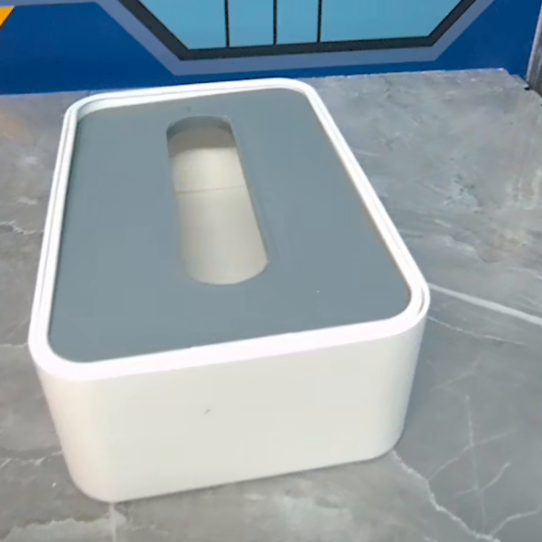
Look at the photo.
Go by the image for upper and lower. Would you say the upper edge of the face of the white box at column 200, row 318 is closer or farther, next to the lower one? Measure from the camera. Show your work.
Normal (right, down, forward): x=0.01, y=-0.77, z=-0.63
Result: Farther.
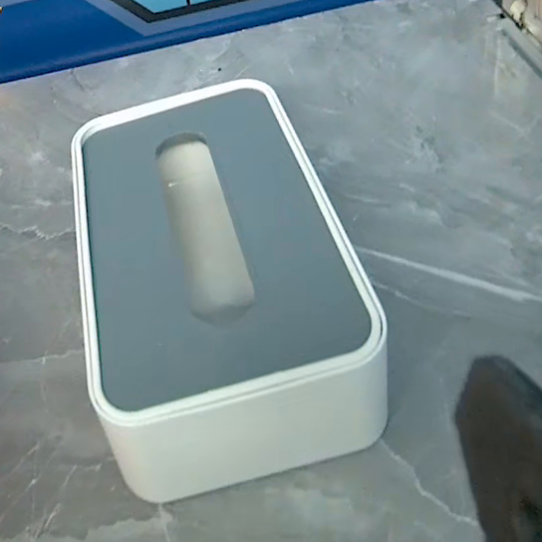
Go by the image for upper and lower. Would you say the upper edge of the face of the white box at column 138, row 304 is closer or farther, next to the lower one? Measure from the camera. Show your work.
Normal (right, down, forward): x=-0.08, y=-0.62, z=-0.78
Result: Farther.
